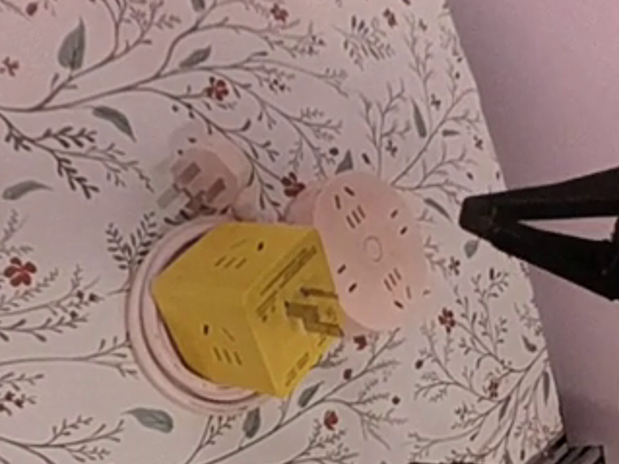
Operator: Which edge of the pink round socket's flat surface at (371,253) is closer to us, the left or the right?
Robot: Left
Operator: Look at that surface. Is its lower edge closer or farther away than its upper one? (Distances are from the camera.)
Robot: Closer
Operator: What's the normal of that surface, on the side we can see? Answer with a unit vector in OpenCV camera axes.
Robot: [0.67, -0.23, -0.71]
